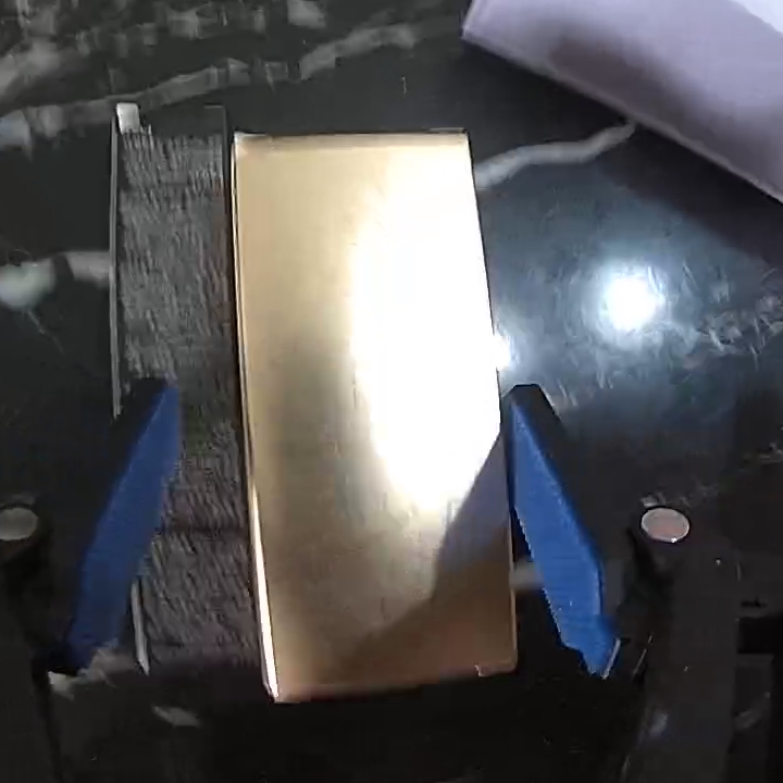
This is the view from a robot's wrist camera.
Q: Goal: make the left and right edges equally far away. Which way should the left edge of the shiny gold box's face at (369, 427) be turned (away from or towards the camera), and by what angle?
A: Turn it 5° away from the camera
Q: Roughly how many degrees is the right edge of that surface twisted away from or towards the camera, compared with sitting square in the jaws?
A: 1° away
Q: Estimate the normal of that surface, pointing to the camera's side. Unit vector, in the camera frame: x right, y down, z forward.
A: [0.12, -0.02, -0.99]
